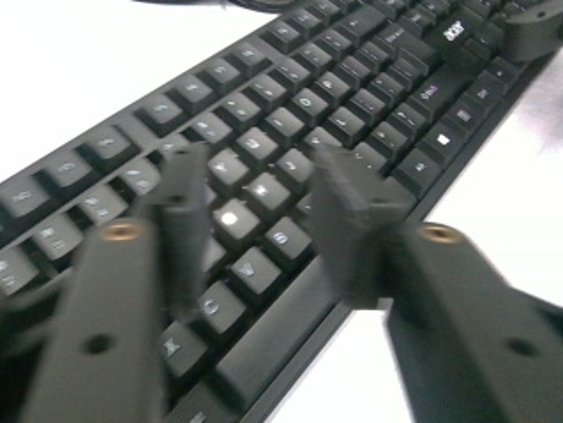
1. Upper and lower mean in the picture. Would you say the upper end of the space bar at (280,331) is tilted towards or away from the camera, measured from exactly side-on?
away from the camera
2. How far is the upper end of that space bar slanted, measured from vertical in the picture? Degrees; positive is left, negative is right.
-39
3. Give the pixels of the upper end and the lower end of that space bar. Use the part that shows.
(331,268) and (225,398)
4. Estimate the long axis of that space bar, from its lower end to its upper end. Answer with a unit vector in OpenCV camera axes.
(0.60, -0.62, 0.51)
